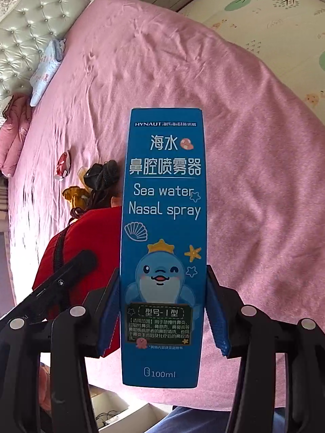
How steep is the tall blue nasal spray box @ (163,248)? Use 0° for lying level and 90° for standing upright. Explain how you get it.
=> Ends: lower (159,388); upper (167,107)
Axis, upper to lower (right, down, forward): (-0.03, 0.99, -0.16)
Up: (-0.65, -0.05, -0.75)
Result: 5 degrees.
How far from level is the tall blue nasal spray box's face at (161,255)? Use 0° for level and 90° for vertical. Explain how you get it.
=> Normal (right, down, forward): (-0.04, -0.16, -0.99)
Up: (-0.65, -0.05, -0.75)
Result: 39 degrees.
